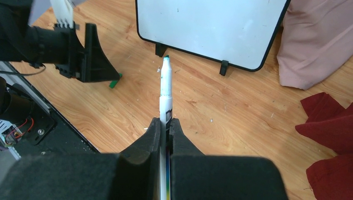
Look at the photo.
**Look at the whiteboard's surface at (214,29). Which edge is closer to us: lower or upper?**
Upper.

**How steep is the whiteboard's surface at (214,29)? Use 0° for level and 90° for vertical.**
57°.

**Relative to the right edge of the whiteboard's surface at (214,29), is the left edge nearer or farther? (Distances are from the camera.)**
Farther.

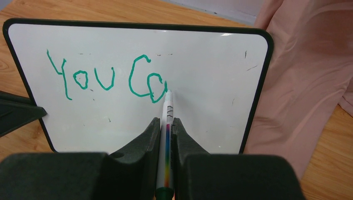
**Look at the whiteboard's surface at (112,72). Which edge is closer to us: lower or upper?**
Upper.

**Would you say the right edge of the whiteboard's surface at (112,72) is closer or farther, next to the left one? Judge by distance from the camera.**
Closer.

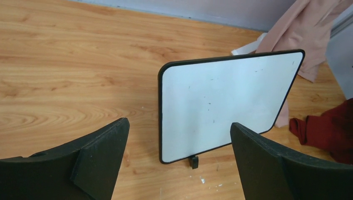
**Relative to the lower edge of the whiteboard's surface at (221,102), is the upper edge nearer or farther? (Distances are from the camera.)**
Nearer.

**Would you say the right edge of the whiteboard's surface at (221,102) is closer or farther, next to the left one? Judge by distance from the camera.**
Farther.

